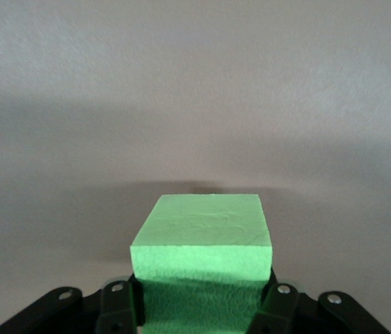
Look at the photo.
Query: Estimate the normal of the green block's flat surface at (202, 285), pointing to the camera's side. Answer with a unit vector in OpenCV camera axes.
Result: x=-0.08, y=0.32, z=-0.94
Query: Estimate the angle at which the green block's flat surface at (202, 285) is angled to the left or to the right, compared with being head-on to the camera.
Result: 3 deg left
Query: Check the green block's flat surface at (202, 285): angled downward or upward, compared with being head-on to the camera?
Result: down
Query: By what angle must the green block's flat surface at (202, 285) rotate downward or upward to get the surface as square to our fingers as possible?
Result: turn it 14 deg up
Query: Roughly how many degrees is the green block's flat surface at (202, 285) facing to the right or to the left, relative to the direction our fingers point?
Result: 1 deg right
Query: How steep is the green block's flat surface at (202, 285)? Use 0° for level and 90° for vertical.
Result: 7 deg
